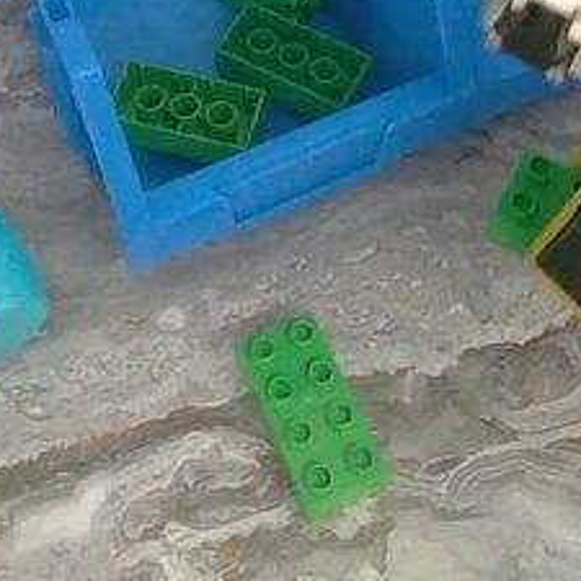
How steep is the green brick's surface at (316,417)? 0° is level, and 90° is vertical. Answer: 1 degree
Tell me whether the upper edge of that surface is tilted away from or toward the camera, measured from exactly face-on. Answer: away from the camera
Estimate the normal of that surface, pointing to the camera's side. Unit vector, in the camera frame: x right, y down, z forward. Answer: [0.03, -0.39, -0.92]
